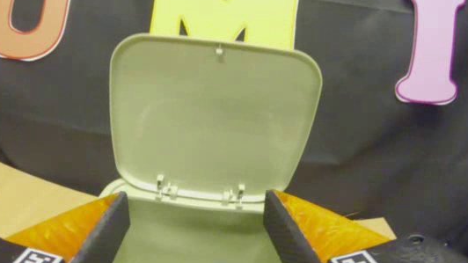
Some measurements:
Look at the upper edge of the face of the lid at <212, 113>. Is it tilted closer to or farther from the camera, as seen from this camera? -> closer
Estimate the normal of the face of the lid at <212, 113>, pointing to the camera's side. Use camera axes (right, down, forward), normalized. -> x=0.04, y=0.52, z=-0.85
